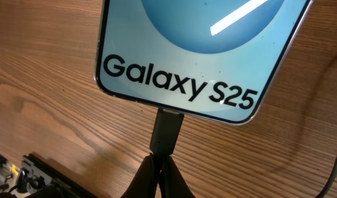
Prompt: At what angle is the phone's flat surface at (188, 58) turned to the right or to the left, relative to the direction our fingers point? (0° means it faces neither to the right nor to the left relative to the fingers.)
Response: 0°.

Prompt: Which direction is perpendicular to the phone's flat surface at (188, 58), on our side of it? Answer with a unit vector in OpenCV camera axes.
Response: x=0.05, y=0.33, z=-0.94

